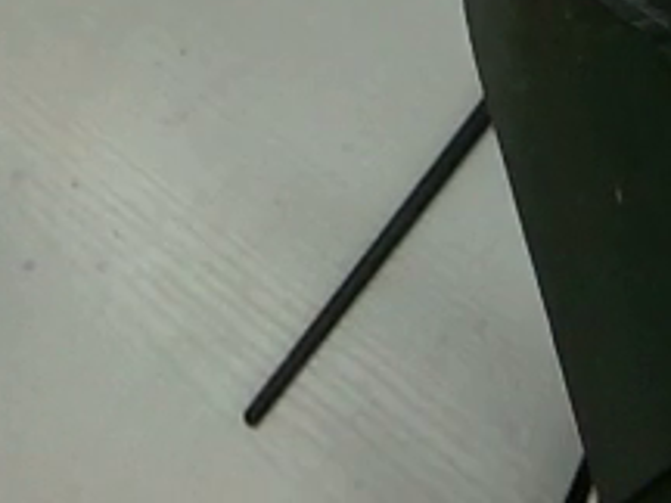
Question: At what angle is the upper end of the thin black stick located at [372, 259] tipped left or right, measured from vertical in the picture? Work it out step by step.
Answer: Ends: upper [492, 101]; lower [247, 423]
Result: 37 degrees right

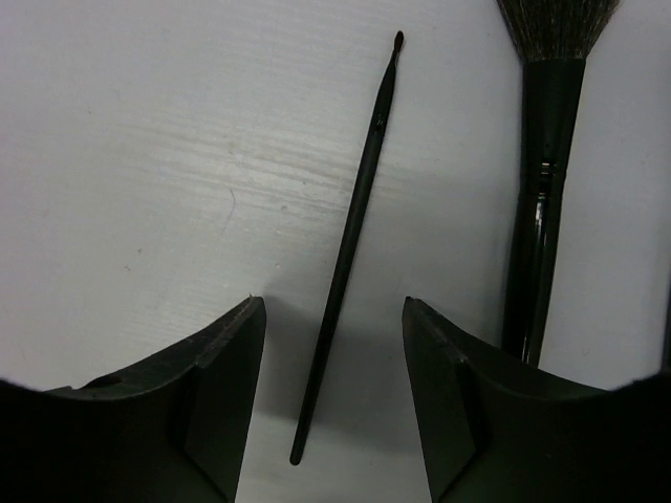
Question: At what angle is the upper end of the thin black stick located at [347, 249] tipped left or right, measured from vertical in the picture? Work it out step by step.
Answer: Ends: upper [401, 32]; lower [294, 464]
Result: 14 degrees right

